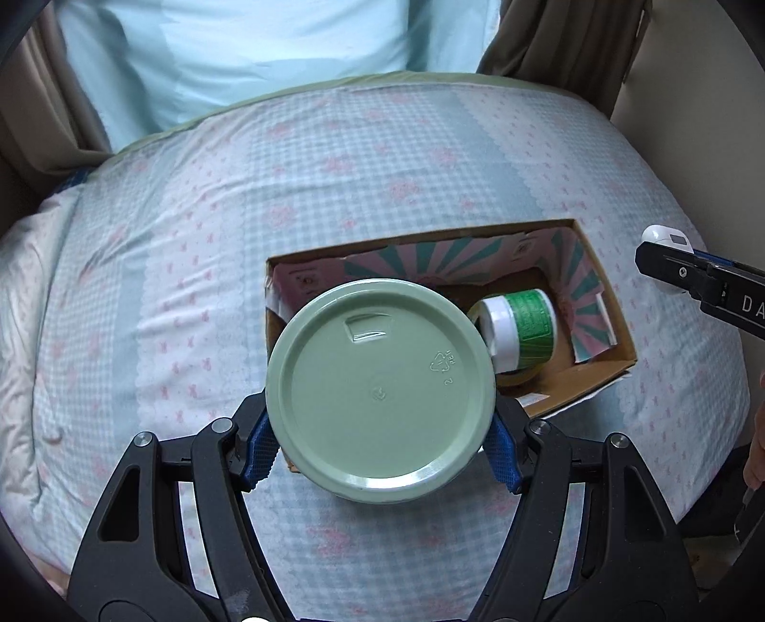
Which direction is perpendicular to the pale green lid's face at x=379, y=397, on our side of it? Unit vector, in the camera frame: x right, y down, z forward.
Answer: (-0.01, -0.25, -0.97)
